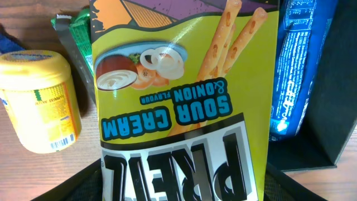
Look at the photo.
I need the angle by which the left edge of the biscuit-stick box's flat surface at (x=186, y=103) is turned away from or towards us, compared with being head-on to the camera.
1° away.
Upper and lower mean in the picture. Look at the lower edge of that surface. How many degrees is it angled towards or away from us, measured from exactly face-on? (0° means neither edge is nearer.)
3° away.
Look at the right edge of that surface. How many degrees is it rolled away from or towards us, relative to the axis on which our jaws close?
3° towards.
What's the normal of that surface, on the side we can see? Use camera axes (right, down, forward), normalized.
(-0.06, 0.04, -1.00)
